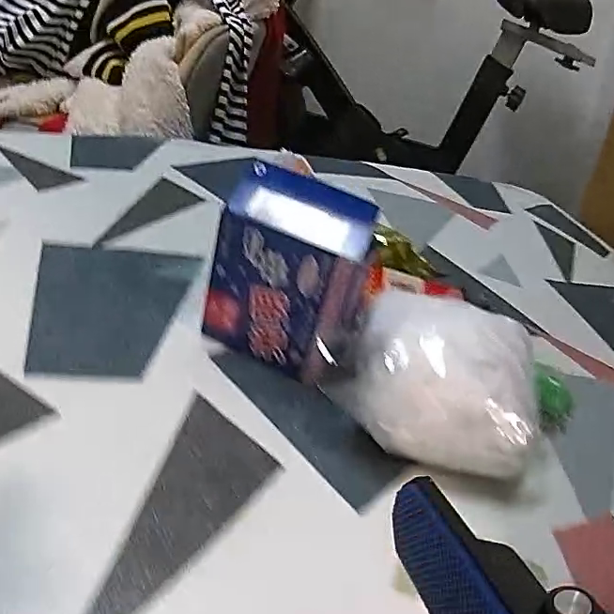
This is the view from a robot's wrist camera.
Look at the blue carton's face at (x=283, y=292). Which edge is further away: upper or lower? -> lower
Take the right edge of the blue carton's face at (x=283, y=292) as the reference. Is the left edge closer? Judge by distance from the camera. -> no
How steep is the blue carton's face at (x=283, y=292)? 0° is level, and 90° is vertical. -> 90°
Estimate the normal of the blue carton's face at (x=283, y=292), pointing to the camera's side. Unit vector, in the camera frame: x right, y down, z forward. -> [-0.36, 0.42, -0.83]
